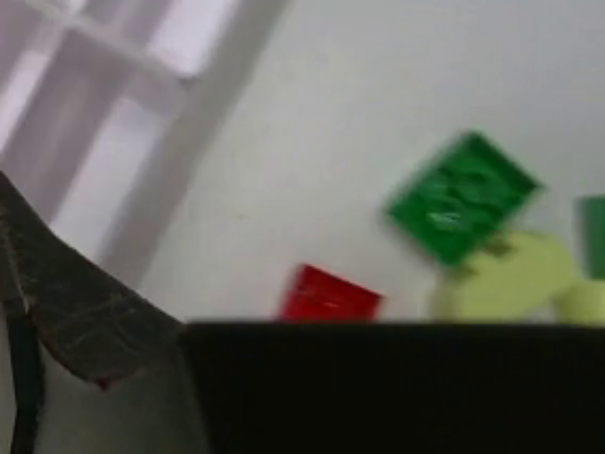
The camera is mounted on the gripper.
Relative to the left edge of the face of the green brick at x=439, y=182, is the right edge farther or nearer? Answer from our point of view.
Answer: farther
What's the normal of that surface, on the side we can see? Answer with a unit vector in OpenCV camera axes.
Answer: (0.16, -0.06, -0.99)
